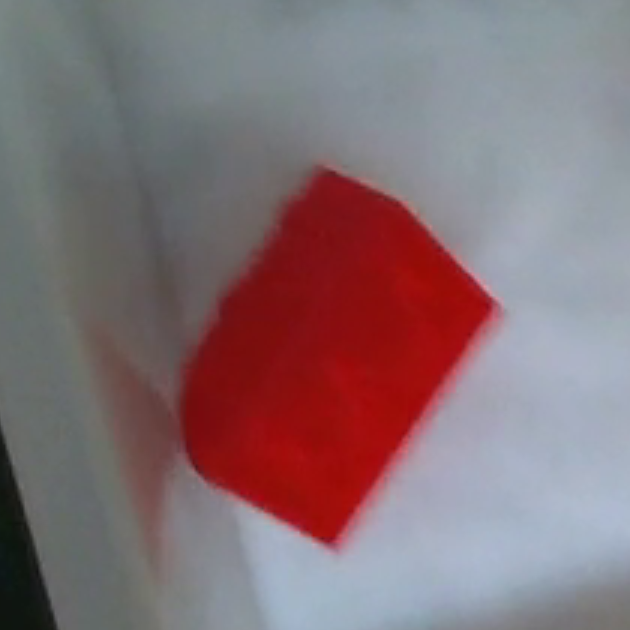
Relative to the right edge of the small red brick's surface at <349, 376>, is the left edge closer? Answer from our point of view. Yes.
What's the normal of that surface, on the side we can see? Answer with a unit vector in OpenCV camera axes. [0.17, 0.13, -0.98]
